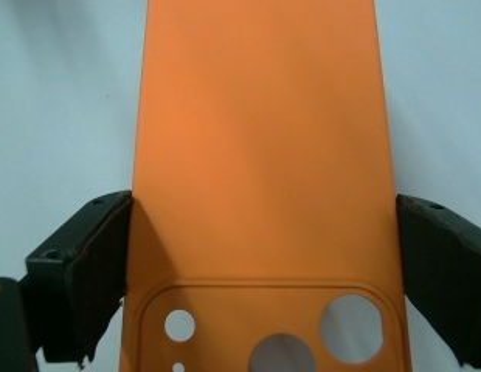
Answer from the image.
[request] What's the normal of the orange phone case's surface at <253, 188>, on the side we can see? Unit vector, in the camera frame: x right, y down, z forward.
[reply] [0.04, -0.26, -0.97]
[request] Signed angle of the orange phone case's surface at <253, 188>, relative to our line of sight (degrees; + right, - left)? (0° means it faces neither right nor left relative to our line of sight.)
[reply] 4
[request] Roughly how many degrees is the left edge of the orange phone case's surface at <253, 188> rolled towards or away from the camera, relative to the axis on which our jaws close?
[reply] 0°
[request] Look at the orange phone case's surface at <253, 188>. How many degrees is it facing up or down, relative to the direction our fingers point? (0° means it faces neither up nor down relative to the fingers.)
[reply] 33° up
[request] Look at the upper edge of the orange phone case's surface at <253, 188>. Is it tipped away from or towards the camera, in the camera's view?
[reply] away
